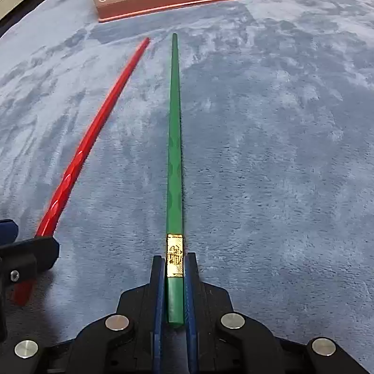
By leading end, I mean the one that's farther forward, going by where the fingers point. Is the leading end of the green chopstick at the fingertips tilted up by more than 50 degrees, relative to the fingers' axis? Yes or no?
no

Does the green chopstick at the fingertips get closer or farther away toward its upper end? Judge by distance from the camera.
farther away

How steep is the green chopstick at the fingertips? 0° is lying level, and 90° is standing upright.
2 degrees

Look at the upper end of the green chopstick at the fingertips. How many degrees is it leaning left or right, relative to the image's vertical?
0 degrees

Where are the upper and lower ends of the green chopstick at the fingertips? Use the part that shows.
(174, 33) and (174, 326)

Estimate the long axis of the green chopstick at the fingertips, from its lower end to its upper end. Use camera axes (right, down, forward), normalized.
(-0.02, -0.81, 0.59)

